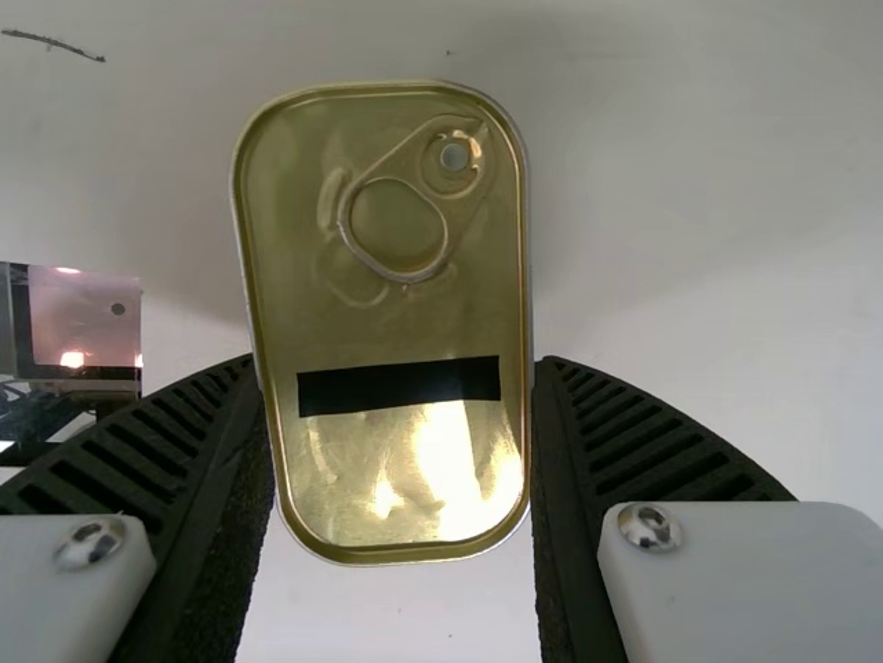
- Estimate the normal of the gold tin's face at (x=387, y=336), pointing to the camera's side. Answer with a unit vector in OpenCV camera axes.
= x=0.04, y=0.18, z=-0.98
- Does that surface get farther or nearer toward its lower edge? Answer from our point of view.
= Farther
